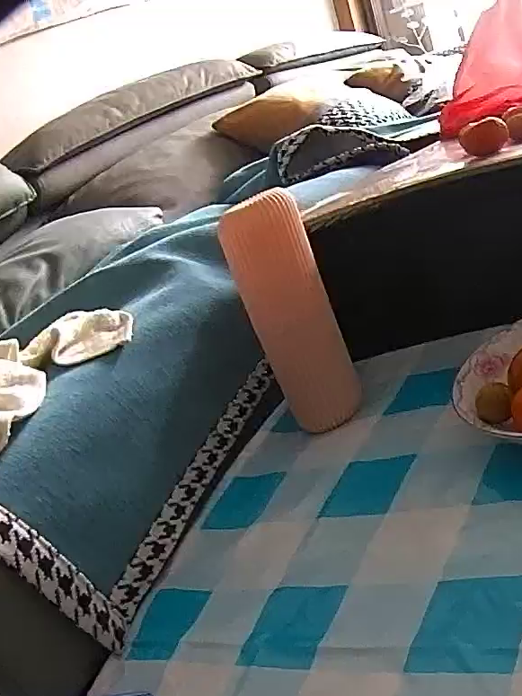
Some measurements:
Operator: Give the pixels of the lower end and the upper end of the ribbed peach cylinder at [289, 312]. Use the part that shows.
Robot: [336, 426] and [249, 197]
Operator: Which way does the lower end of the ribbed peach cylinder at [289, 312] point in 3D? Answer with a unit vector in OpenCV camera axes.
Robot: x=0.42, y=0.86, z=0.29
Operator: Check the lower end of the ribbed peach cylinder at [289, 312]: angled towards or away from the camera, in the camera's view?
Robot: away
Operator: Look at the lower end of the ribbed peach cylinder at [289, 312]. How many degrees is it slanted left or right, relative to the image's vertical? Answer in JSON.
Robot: {"direction": "right", "degrees": 21}
